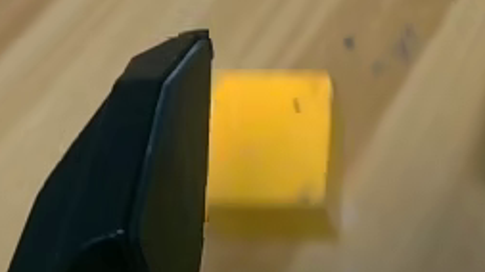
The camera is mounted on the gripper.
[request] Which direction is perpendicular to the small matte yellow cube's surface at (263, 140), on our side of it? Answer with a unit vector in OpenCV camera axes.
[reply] x=-0.20, y=-0.38, z=-0.90
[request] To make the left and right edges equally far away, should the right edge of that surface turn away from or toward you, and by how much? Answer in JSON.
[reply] {"turn": "away", "degrees": 11}
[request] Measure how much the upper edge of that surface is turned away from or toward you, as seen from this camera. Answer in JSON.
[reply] {"direction": "away", "degrees": 22}
